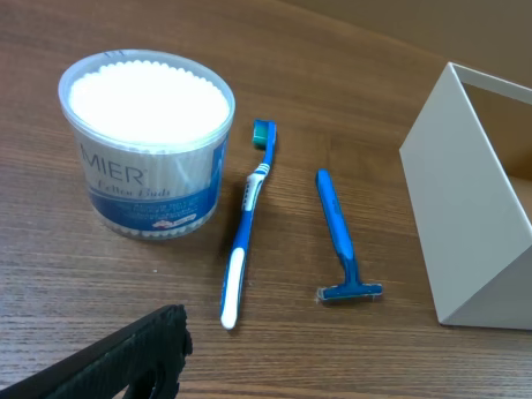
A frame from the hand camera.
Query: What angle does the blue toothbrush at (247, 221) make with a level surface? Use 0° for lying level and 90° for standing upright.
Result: 1°
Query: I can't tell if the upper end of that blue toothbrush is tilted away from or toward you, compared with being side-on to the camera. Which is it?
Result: away
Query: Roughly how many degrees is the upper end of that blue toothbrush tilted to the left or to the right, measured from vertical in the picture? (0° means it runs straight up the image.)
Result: 14° right
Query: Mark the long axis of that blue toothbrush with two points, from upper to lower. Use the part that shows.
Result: (271, 121) and (221, 328)
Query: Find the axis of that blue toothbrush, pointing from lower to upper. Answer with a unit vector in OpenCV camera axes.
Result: [0.15, -0.73, 0.67]
